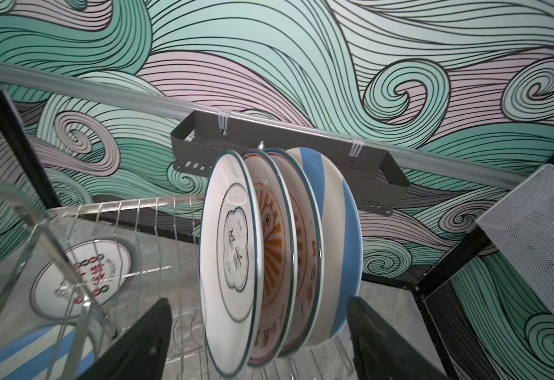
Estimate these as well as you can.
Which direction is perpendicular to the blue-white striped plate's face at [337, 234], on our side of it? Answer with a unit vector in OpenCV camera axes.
(-0.84, -0.10, -0.53)

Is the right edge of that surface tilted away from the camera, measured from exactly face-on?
nope

